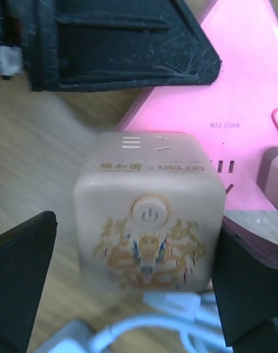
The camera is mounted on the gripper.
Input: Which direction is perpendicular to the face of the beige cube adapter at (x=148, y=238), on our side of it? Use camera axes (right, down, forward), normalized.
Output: [0.01, 0.39, -0.92]
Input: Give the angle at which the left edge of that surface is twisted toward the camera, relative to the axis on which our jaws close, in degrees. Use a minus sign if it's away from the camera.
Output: 1
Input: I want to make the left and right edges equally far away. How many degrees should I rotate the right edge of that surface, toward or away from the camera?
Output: Turn it toward the camera by 3 degrees.
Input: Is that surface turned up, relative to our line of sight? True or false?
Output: False.
